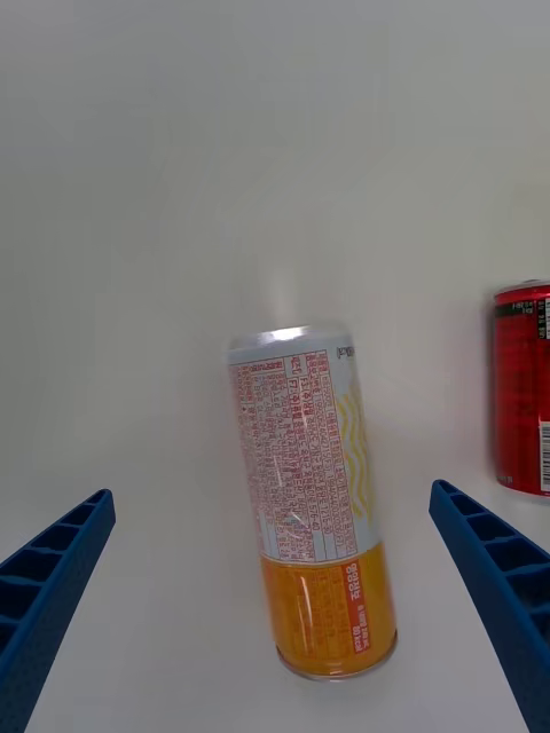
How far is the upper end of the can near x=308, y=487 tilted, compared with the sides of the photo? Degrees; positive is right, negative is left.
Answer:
-10
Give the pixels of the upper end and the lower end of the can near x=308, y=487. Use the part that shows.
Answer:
x=282, y=329 and x=340, y=678
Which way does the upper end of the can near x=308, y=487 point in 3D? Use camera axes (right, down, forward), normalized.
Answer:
x=-0.17, y=-0.99, z=-0.02
